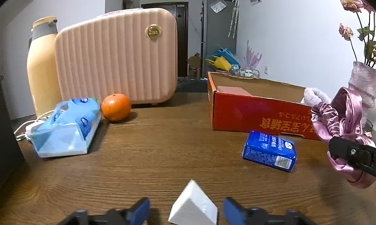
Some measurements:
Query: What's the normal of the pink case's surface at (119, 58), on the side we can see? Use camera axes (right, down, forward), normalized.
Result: x=0.08, y=0.37, z=-0.93
